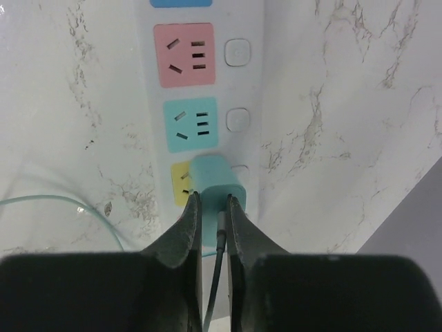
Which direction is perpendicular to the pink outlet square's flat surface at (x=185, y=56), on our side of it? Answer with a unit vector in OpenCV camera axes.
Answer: (0.29, 0.41, -0.86)
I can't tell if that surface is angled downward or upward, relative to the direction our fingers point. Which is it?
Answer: up
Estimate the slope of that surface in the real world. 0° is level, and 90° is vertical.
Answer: 2°
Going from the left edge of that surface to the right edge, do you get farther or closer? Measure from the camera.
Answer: farther
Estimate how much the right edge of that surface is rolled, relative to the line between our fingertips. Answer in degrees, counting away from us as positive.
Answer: 16
